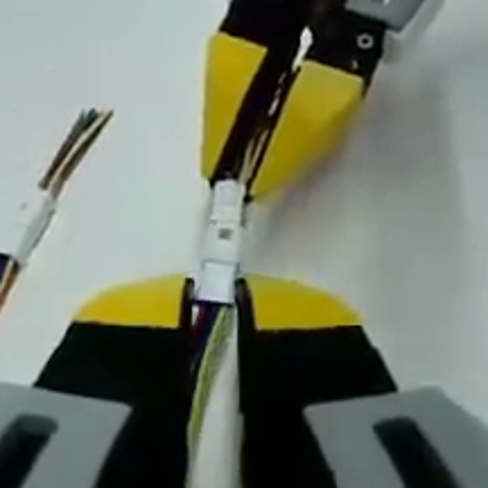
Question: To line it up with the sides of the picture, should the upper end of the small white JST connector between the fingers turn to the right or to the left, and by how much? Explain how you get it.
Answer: Ends: upper (x=231, y=182); lower (x=214, y=303)
Result: turn it to the left by 8 degrees

